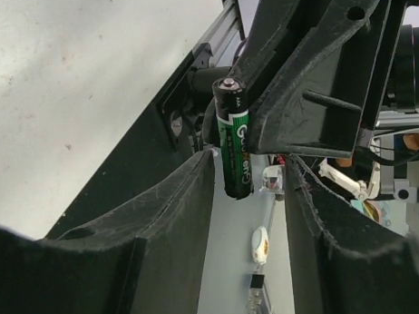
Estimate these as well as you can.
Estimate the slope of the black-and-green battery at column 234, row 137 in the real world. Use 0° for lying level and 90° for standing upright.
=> 6°
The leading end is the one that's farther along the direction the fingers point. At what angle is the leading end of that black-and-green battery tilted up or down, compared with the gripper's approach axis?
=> 65° up
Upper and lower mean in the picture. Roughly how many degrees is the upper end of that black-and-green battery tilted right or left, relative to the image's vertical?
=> 5° left
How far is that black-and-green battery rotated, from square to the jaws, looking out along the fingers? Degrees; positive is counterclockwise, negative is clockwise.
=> 3
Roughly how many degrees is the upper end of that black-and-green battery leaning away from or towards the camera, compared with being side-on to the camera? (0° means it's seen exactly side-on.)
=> 29° towards the camera
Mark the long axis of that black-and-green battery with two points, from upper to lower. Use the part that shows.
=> column 229, row 77 and column 240, row 199
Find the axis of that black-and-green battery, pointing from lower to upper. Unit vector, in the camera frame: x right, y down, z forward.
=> [-0.11, -0.85, -0.51]
